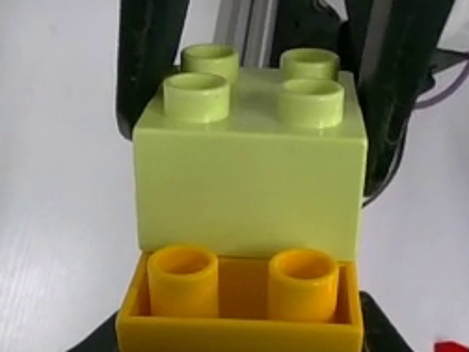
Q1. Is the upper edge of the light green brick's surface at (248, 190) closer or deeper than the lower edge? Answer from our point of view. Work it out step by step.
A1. Normal (right, down, forward): [-0.07, 0.39, -0.92]
Result: closer

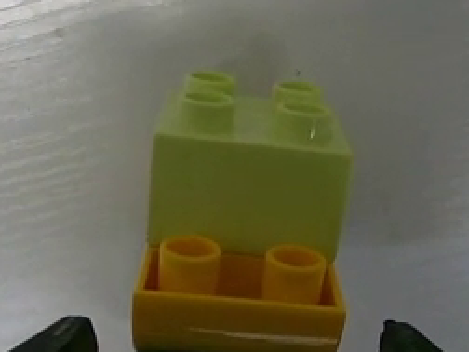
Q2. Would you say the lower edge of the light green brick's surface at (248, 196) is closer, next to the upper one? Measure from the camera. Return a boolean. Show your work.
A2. Normal (right, down, forward): [0.01, 0.25, -0.97]
Result: false

